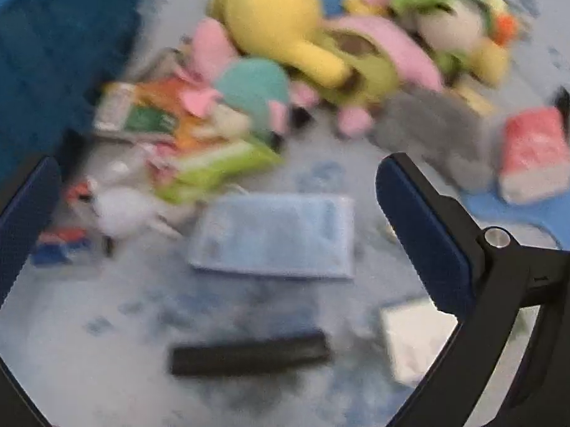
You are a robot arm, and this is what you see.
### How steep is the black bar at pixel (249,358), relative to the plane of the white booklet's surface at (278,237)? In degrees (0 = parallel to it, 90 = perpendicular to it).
0°

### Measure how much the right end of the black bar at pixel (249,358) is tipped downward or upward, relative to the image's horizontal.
6° up

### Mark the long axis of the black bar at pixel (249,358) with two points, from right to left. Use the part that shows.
(330,345) and (168,361)

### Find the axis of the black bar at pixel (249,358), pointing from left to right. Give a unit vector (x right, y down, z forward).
(0.99, -0.16, 0.03)

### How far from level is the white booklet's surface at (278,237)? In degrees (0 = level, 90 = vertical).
0°

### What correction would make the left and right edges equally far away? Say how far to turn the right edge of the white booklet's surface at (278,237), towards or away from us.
turn it 4° away from us

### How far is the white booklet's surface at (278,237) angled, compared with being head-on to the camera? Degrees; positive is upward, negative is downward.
26

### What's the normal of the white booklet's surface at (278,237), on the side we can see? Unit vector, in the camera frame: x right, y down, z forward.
(-0.05, -0.49, -0.87)

